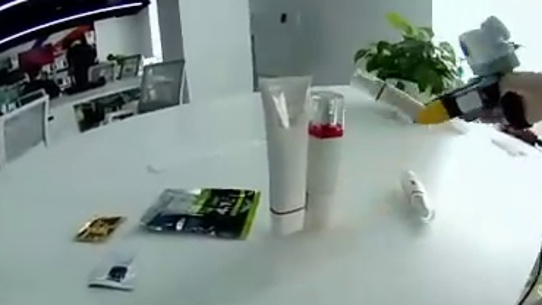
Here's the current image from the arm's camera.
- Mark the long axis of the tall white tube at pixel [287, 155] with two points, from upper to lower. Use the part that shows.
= [286, 76] and [286, 234]
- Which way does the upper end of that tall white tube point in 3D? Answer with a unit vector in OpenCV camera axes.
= [-0.02, -0.94, -0.34]
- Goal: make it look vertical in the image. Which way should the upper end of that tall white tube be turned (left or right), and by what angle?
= 0°
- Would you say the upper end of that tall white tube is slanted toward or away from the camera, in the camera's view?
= toward
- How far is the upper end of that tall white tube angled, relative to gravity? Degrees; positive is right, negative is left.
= 0
